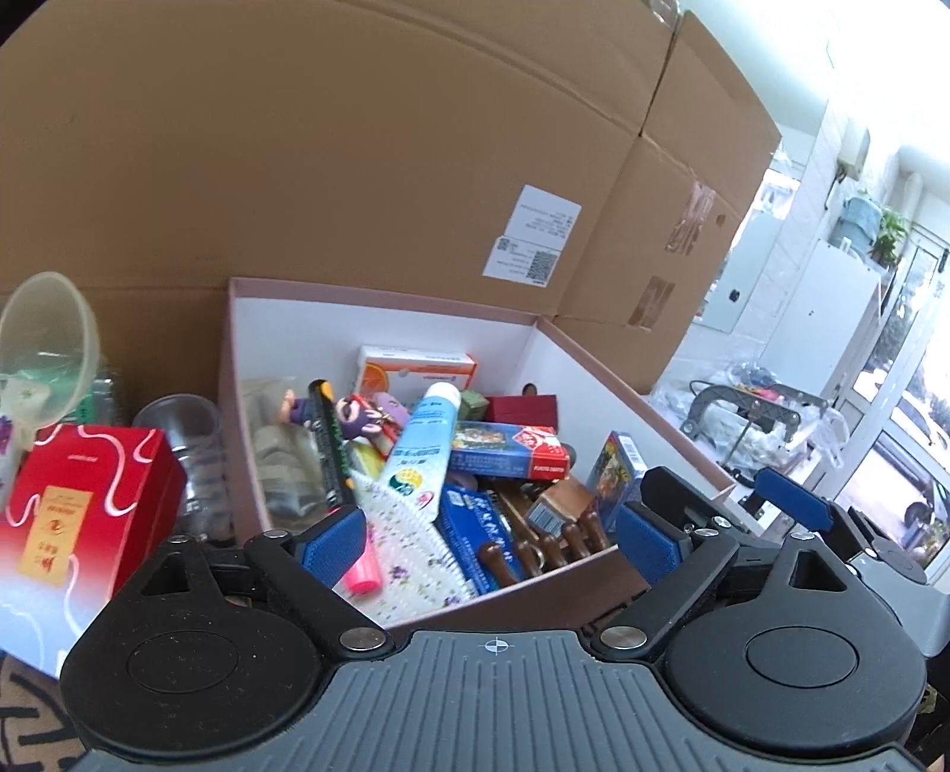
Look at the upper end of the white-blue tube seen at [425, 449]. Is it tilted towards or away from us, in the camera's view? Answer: away
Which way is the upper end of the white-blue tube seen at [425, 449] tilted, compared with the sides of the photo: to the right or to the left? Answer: right
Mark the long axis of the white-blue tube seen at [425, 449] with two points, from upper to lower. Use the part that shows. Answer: [445, 382] and [407, 516]
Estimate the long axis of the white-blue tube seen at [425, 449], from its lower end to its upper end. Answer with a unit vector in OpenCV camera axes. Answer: (0.11, -0.55, 0.83)
